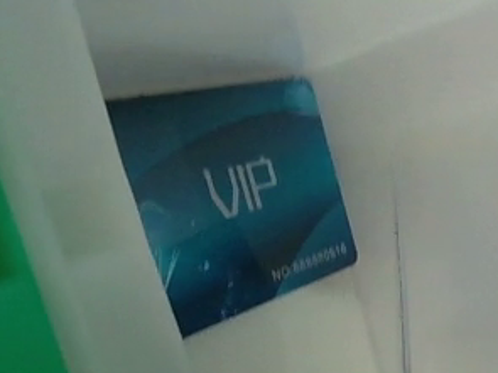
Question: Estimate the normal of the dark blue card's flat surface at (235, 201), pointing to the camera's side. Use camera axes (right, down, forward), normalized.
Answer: [0.55, -0.13, -0.82]

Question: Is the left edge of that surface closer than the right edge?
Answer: Yes.

